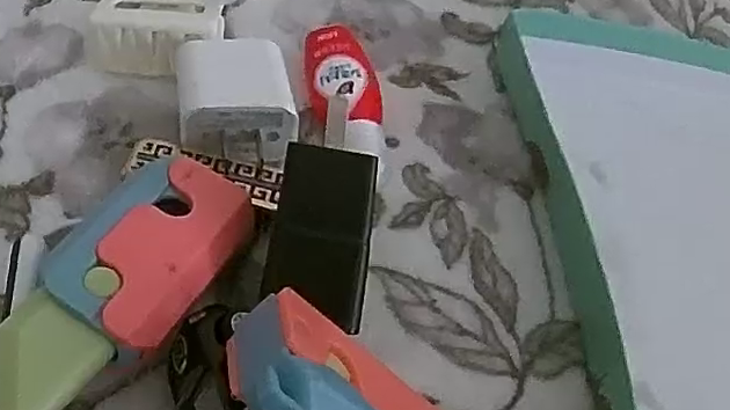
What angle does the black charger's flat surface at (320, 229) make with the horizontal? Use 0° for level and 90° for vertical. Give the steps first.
Normal (right, down, forward): x=0.08, y=-0.05, z=-1.00
Up: x=0.18, y=-0.59, z=-0.78
Result: 34°
